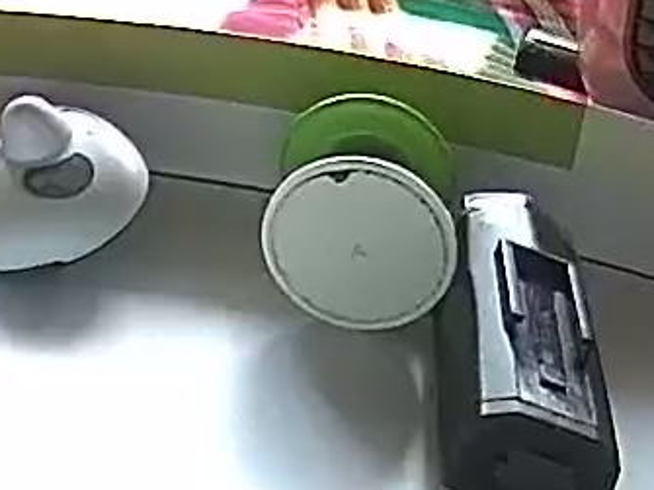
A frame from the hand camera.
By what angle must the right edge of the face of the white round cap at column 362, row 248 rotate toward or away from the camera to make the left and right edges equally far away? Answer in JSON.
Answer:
{"turn": "away", "degrees": 4}
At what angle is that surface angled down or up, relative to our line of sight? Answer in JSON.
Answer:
{"direction": "down", "degrees": 29}
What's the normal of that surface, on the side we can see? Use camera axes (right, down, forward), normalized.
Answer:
[-0.09, 0.48, -0.87]
